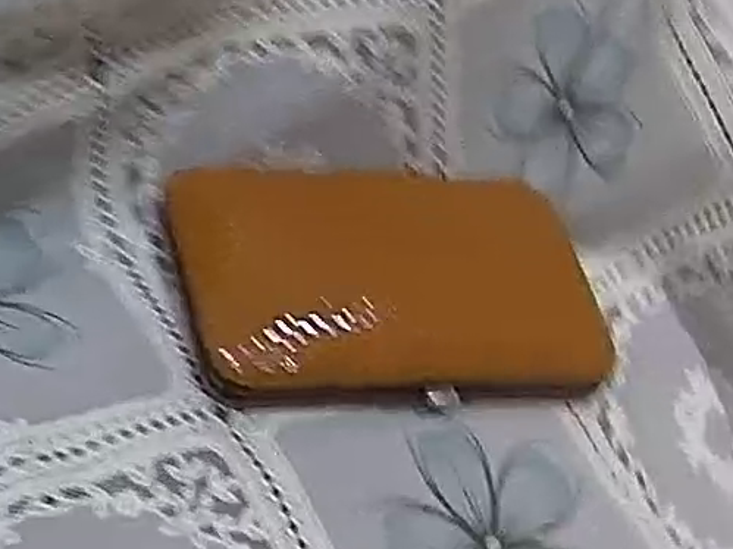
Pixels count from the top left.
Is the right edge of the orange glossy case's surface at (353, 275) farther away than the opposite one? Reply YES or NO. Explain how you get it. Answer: Normal (right, down, forward): [0.33, -0.59, -0.74]
Result: YES
